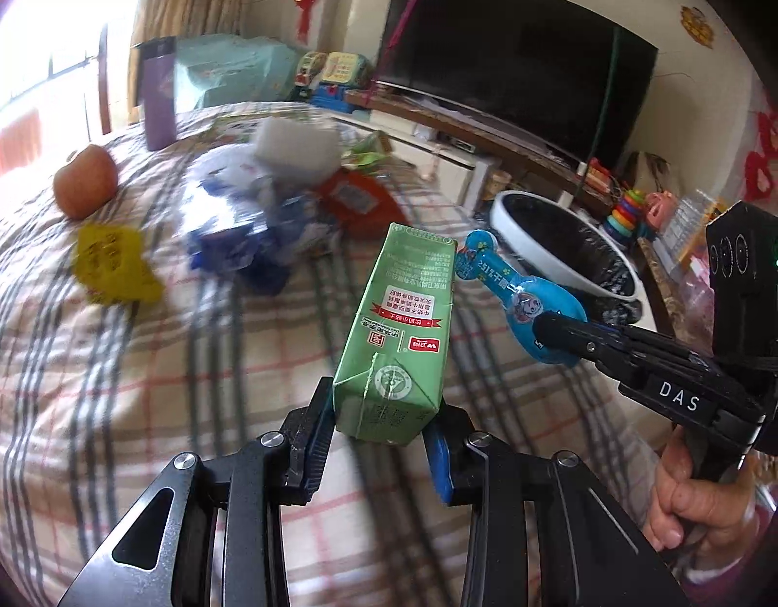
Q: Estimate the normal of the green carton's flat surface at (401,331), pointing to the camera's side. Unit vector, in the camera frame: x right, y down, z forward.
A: x=0.13, y=-0.62, z=-0.77
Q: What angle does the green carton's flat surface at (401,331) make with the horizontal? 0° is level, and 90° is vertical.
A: 5°
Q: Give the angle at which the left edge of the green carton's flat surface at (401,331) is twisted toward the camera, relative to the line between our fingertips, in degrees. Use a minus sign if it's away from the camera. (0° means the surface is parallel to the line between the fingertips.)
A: 5
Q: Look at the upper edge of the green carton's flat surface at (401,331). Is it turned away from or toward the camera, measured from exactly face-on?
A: away
